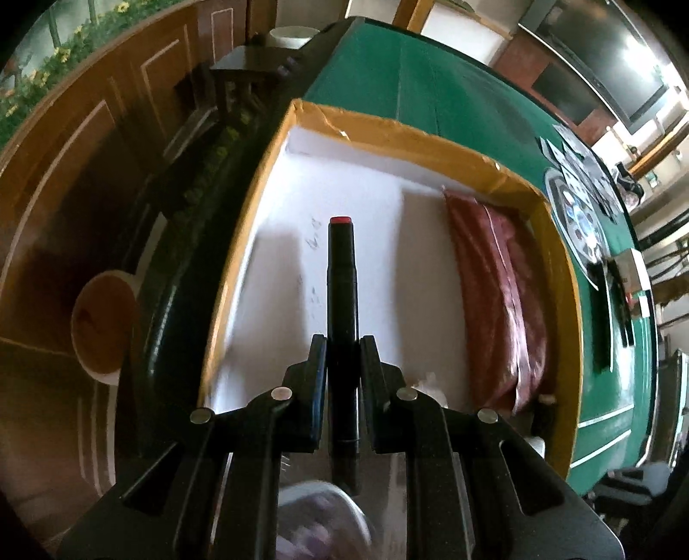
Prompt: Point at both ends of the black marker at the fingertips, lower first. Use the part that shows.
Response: (346, 494) and (341, 216)

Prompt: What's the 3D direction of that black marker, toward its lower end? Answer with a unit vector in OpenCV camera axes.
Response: (0.02, 0.95, -0.30)

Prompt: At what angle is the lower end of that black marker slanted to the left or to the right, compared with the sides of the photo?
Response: to the right by 1°

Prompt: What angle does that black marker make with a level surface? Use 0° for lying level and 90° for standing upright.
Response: 2°

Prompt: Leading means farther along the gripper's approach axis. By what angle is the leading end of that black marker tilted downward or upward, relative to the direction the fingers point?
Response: upward by 58°

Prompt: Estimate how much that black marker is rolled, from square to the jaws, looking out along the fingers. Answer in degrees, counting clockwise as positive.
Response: -1

